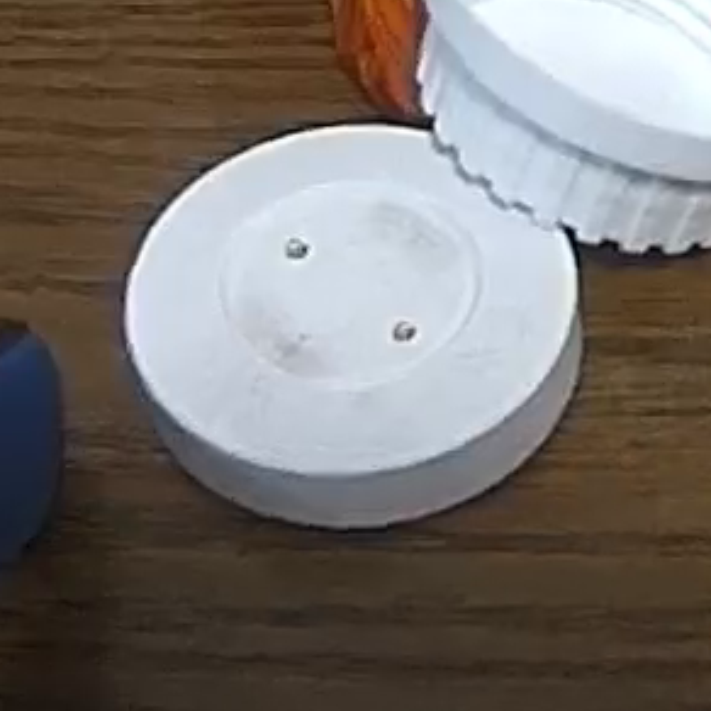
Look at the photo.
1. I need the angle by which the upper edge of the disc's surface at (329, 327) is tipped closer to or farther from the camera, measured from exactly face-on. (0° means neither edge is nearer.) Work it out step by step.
Normal (right, down, forward): (-0.11, -0.59, -0.80)
Result: 38° farther from the camera
